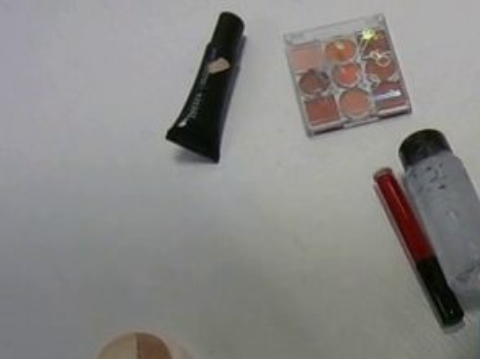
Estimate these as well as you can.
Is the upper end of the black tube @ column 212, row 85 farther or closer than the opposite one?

Farther.

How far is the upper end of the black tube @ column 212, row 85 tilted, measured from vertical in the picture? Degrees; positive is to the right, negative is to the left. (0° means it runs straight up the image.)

18

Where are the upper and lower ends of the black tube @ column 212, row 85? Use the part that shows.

column 235, row 15 and column 191, row 152

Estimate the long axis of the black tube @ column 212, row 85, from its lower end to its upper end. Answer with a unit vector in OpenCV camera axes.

[0.28, -0.84, 0.47]

